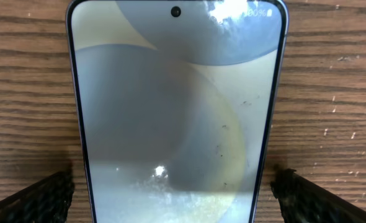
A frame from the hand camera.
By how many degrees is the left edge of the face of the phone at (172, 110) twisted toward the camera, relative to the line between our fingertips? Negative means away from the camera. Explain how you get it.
Normal (right, down, forward): (0.07, 0.30, -0.95)
Line between the fingertips: (1.00, 0.01, 0.08)
Result: 0
